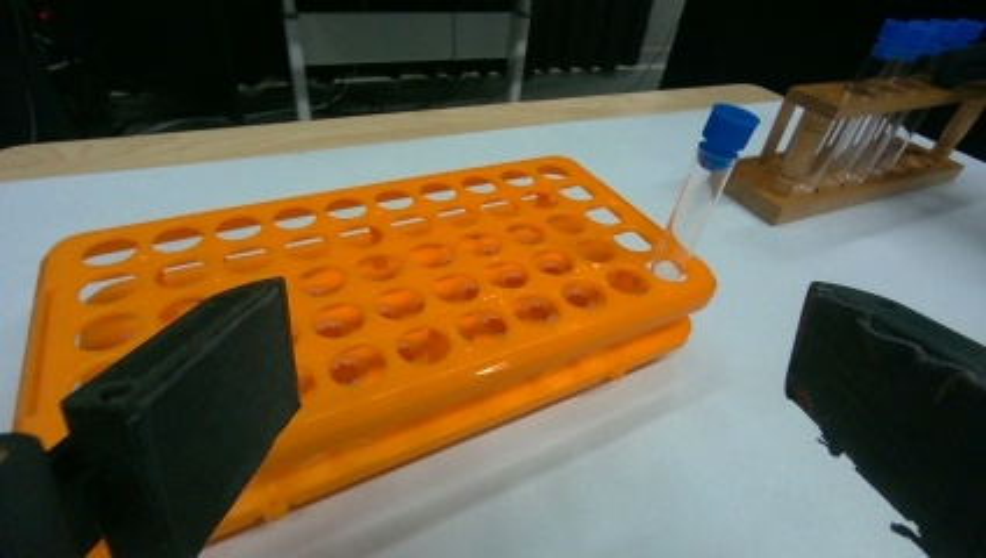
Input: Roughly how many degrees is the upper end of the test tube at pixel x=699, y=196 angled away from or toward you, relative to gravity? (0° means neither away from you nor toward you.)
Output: 1° toward
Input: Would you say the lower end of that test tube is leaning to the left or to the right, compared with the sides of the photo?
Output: left
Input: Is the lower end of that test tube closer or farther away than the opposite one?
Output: farther away
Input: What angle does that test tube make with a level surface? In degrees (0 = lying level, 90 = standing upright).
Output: 88°
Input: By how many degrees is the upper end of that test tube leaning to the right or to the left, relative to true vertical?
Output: 2° right
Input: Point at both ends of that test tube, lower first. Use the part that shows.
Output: x=662, y=278 and x=739, y=107
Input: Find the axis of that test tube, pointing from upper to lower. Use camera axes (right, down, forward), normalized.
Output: [-0.12, 0.74, 0.66]
